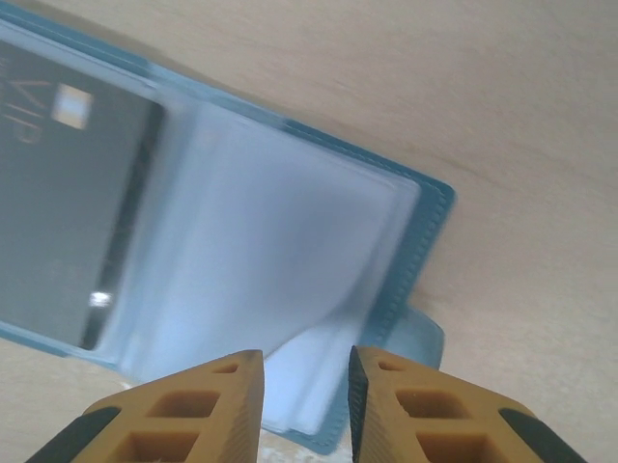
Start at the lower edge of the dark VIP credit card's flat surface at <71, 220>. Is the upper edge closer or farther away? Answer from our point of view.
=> Closer.
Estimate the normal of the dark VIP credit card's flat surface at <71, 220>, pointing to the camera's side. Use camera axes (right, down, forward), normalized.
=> [-0.01, 0.19, -0.98]
